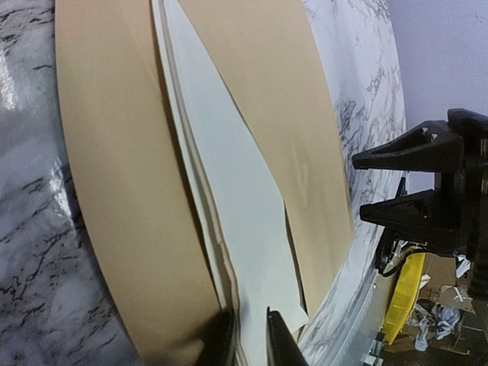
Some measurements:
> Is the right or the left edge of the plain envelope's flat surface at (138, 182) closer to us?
left
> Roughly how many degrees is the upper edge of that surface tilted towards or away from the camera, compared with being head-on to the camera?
5 degrees towards
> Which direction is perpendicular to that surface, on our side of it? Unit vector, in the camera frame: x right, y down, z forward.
x=0.71, y=0.09, z=-0.70
